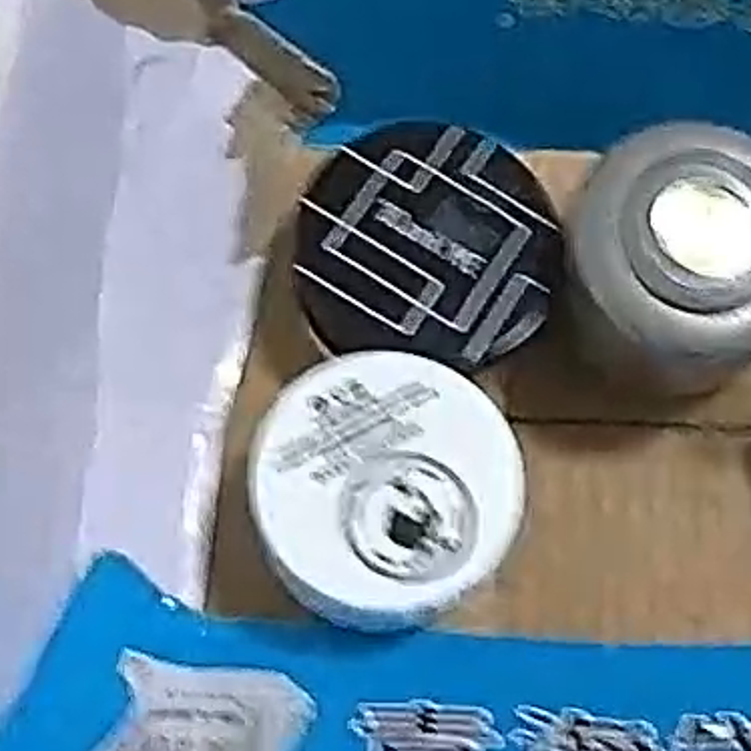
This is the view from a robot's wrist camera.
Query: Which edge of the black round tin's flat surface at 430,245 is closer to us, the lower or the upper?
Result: the lower edge
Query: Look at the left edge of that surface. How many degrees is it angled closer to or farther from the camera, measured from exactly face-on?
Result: closer to the camera by 6°
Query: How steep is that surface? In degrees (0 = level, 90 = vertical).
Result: 3°
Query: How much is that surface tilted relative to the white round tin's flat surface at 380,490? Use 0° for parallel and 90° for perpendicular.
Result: 2°
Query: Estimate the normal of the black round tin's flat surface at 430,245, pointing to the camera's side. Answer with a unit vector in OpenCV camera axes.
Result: (0.05, -0.30, -0.95)
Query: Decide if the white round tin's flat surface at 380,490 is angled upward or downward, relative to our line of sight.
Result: upward
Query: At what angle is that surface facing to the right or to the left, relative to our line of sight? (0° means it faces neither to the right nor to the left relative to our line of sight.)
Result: to the right by 2°
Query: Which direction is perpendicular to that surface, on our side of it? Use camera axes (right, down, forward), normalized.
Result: (0.04, -0.32, -0.95)
